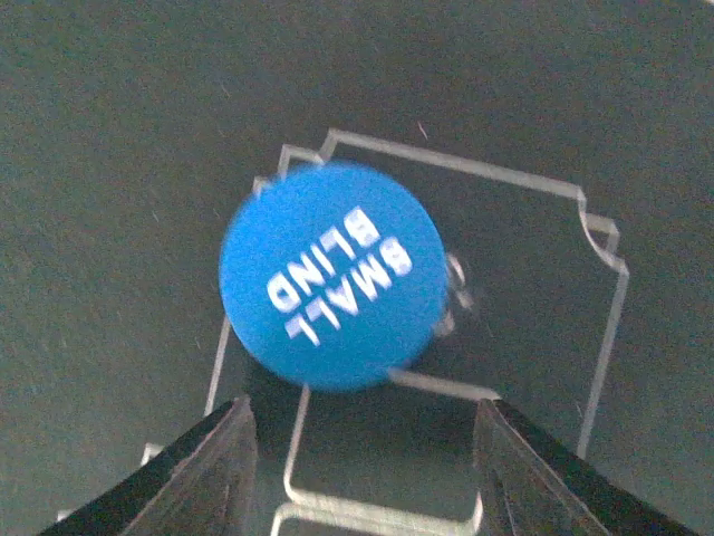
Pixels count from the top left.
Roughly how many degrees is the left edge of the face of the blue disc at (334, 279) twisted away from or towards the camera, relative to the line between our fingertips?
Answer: 2° towards the camera.
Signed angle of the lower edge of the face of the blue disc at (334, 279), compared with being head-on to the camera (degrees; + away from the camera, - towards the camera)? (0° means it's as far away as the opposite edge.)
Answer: 3
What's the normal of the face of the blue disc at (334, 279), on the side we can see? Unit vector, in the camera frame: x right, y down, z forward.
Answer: x=0.01, y=0.03, z=-1.00
